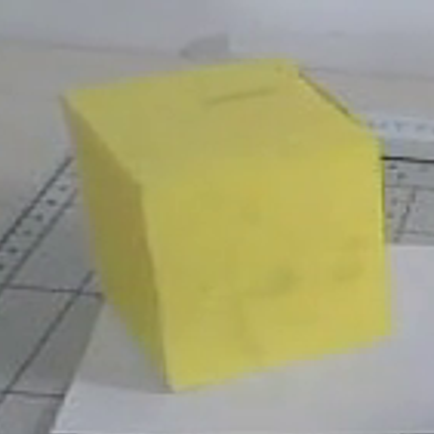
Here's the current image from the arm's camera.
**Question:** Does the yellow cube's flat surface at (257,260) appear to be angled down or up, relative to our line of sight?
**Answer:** down

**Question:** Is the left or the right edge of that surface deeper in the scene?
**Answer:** the right edge

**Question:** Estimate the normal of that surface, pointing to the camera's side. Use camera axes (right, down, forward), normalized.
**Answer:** x=0.33, y=0.43, z=-0.84

